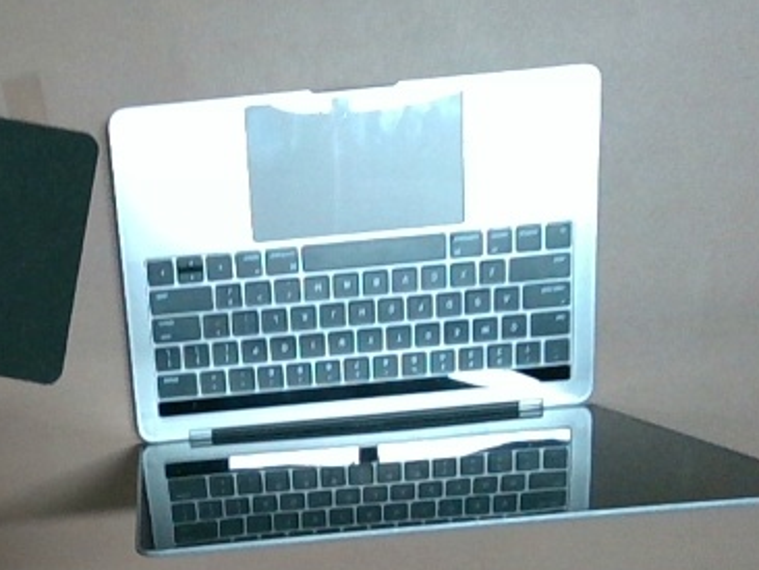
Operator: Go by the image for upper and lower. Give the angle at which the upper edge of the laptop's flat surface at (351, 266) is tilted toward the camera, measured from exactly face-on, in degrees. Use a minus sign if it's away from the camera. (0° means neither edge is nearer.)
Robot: 2
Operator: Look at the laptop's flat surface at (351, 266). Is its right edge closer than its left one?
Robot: no
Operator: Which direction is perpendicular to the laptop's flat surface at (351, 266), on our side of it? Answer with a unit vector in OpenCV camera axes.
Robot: (0.29, 0.05, -0.96)
